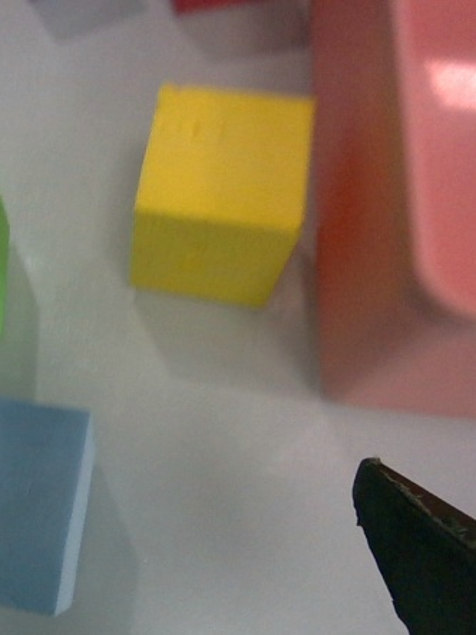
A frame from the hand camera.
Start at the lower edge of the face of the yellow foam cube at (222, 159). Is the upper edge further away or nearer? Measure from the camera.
Further away.
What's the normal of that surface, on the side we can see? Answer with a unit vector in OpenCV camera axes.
(0.17, -0.43, -0.89)
